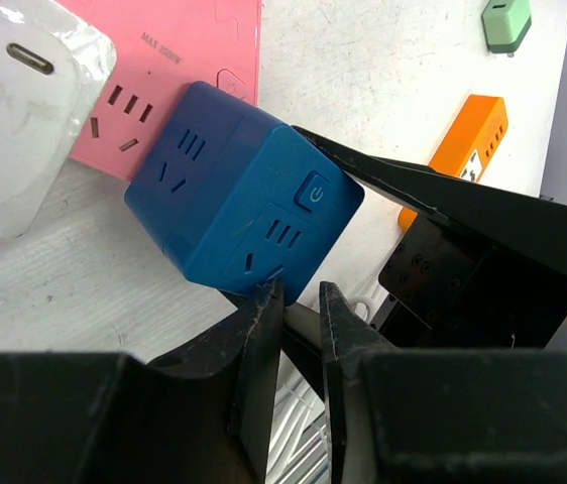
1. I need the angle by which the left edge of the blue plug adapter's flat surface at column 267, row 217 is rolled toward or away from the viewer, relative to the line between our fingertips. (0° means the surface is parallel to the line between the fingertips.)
38° toward
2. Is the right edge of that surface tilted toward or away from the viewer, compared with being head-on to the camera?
Away
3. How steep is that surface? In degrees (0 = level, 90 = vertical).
7°
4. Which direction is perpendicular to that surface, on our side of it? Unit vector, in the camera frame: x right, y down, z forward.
x=0.55, y=0.39, z=-0.74
